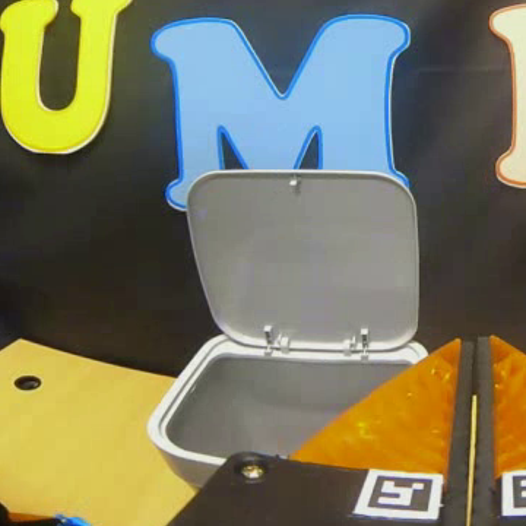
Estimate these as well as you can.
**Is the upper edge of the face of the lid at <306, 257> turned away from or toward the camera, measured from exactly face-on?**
Toward

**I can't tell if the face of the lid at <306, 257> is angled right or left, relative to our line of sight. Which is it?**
Left

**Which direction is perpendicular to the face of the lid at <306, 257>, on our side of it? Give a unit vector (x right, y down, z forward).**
x=-0.24, y=0.45, z=-0.86

